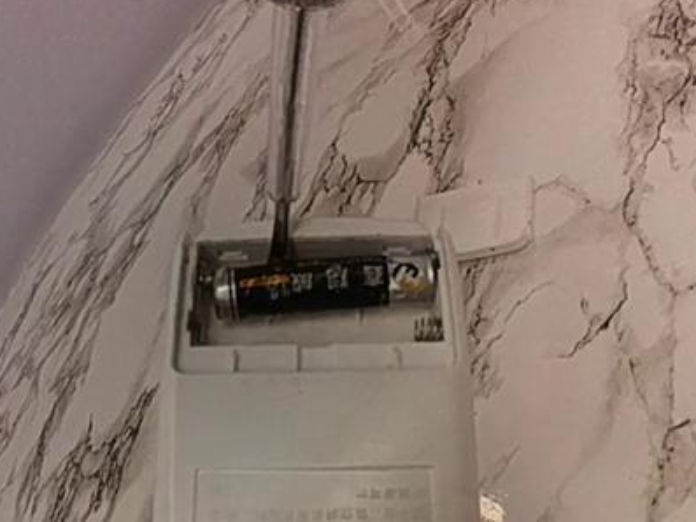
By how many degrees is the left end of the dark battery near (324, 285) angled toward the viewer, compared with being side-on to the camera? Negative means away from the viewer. 3
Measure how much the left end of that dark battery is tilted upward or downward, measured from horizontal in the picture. 5° downward.
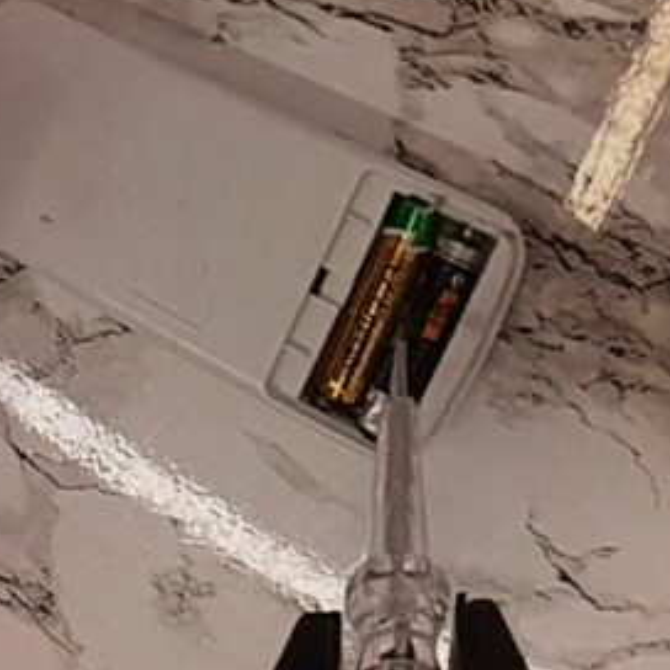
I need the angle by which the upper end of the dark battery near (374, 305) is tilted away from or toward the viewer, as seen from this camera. 8° toward the viewer.
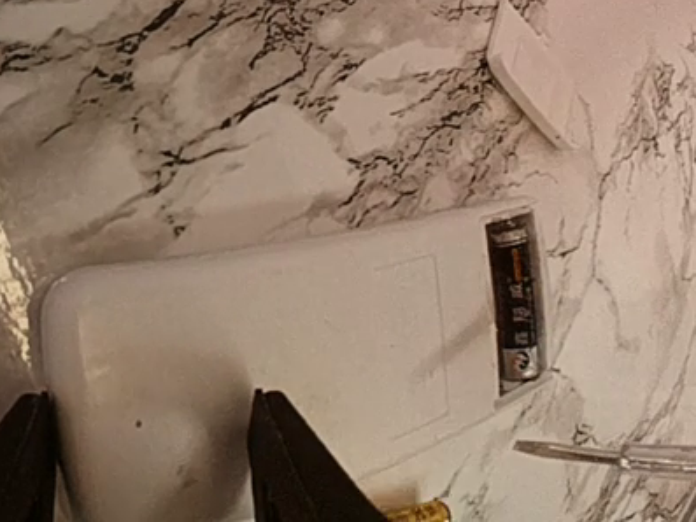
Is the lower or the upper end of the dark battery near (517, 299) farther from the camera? The lower end.
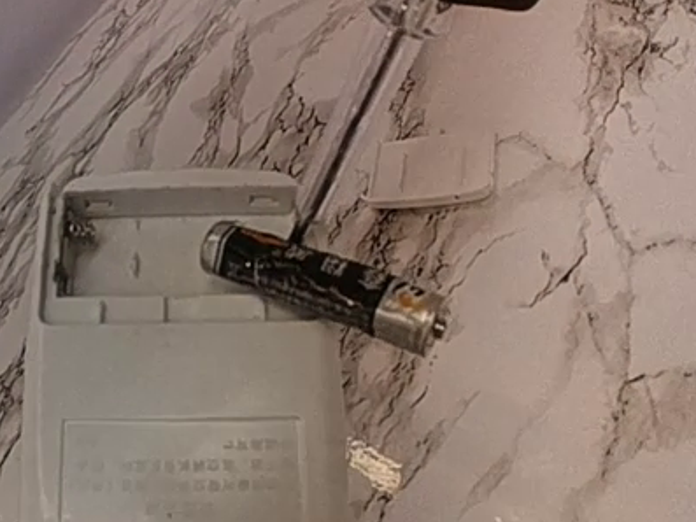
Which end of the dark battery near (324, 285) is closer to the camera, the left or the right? The right end.
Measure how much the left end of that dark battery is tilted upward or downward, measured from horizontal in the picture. 20° upward.
